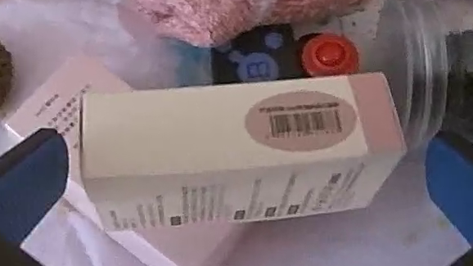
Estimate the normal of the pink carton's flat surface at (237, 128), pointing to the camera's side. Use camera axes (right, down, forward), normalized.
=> [0.08, -0.43, -0.90]
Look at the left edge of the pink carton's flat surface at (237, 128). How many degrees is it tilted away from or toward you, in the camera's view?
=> Toward by 5 deg
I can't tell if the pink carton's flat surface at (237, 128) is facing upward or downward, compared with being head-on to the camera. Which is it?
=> Up
